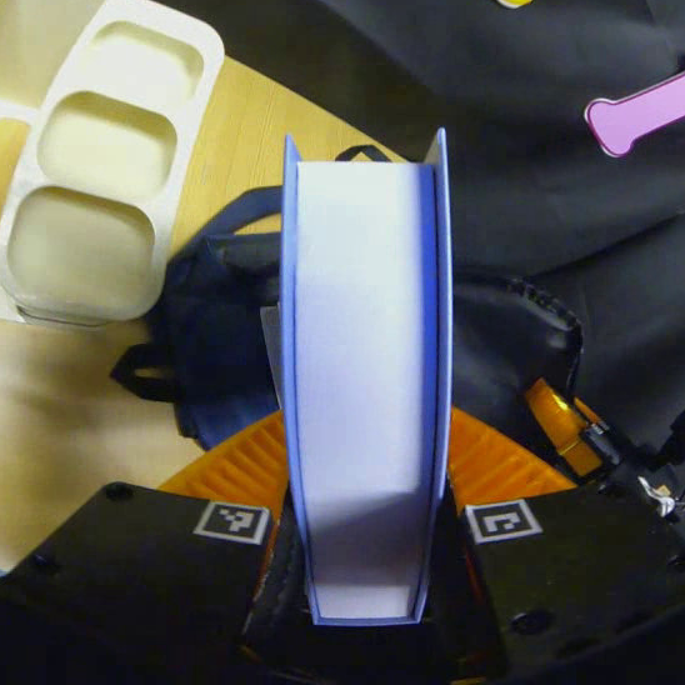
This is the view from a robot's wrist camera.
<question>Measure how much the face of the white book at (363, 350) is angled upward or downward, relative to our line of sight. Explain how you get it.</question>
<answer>Normal (right, down, forward): (0.01, 0.18, -0.98)
Result: Down by 12 degrees</answer>
